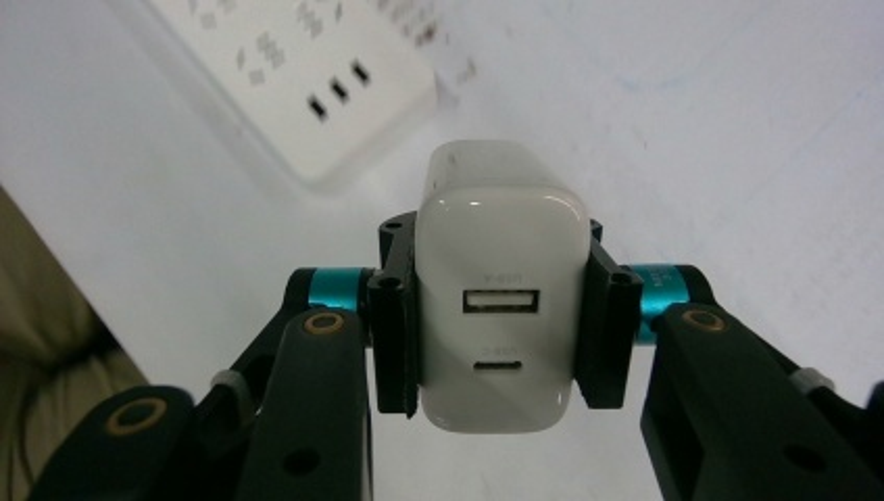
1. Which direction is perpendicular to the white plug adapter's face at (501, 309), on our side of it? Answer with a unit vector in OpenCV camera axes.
(0.00, 0.30, -0.95)
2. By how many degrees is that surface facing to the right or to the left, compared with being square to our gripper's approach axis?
0°.
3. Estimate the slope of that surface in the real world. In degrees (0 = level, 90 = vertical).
25°.
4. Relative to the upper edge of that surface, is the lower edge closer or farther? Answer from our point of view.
Farther.
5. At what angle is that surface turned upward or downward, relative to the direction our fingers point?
Down by 1°.
